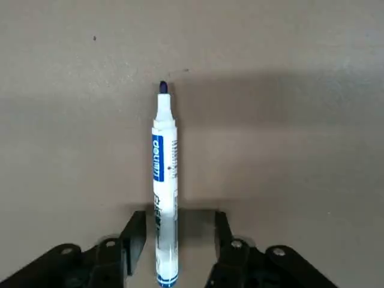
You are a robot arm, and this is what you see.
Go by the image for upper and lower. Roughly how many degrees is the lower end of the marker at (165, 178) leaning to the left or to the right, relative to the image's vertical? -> 1° right
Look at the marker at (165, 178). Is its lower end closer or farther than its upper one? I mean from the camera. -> farther
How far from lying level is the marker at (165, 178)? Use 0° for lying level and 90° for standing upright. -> 2°
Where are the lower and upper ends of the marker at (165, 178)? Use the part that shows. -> (167, 287) and (163, 81)
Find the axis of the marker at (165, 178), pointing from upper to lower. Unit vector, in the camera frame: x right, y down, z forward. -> (0.00, 0.98, 0.19)
